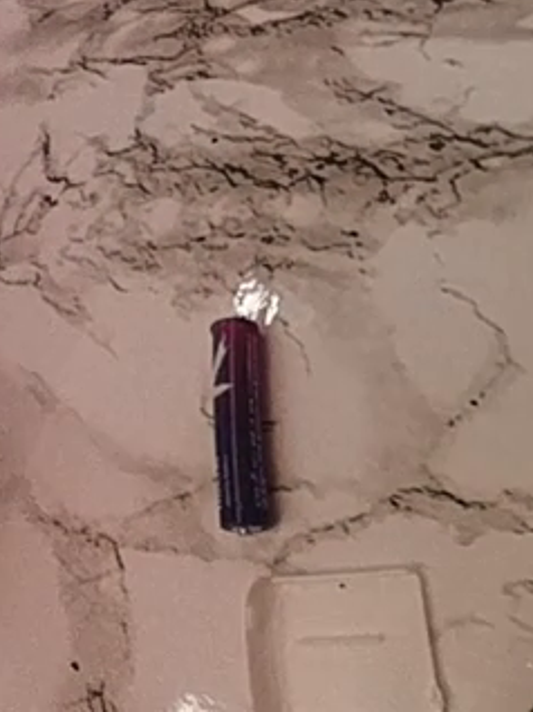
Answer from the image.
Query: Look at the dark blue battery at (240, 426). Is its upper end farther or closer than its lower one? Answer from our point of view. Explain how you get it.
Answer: Ends: upper (237, 318); lower (249, 534)
Axis, lower to upper (right, down, forward): (-0.02, -0.94, 0.33)
Result: farther
